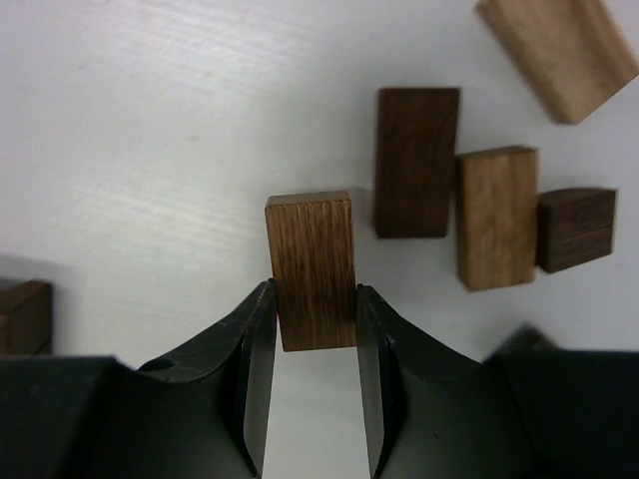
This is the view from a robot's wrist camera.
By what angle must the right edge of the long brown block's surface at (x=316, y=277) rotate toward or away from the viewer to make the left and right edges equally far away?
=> Turn it away from the viewer by 5°.
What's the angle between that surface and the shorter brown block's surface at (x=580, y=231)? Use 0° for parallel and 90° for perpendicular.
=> 17°.
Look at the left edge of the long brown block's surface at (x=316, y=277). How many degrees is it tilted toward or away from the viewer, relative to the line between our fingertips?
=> Away by 3°.
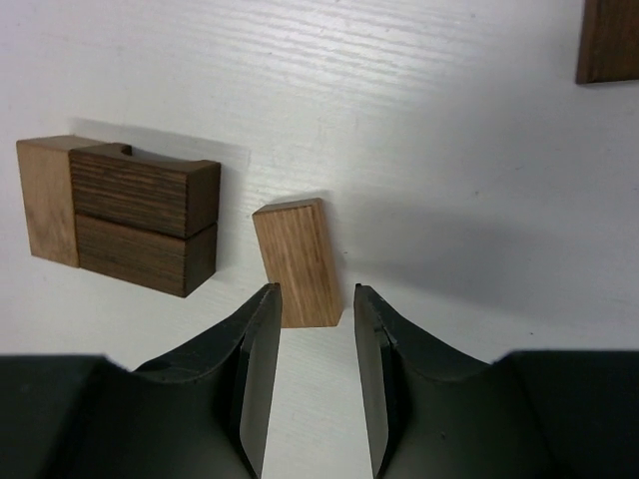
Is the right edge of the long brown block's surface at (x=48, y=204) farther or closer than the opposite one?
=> Closer.
